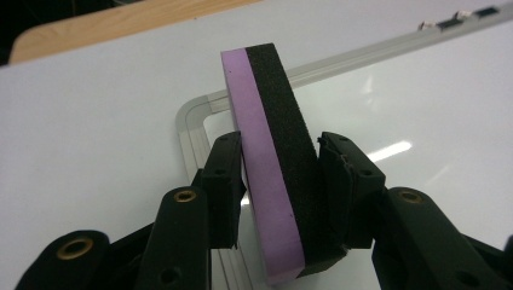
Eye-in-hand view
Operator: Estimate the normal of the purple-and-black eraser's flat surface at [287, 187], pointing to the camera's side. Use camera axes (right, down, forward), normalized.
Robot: (0.12, -0.46, -0.88)
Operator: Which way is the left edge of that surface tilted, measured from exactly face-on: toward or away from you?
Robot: toward
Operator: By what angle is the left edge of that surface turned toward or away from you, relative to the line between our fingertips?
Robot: toward by 7 deg
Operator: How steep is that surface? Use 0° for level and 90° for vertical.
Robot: 14 deg
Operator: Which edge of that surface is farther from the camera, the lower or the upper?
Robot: upper
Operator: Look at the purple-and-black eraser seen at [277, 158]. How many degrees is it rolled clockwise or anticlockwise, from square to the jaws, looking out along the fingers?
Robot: anticlockwise by 15 deg
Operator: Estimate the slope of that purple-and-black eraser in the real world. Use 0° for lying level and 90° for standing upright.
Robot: 5 deg
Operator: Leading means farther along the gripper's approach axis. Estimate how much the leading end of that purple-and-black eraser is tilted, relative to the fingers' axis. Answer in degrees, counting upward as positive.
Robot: 45
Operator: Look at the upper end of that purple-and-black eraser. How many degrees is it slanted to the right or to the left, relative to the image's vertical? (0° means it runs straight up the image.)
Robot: left by 14 deg
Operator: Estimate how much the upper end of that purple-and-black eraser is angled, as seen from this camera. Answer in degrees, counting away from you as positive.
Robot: 29
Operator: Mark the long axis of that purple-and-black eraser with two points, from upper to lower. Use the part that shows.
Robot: [248, 45] and [307, 277]
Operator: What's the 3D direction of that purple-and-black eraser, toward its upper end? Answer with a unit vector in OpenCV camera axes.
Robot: (-0.19, -0.87, 0.46)
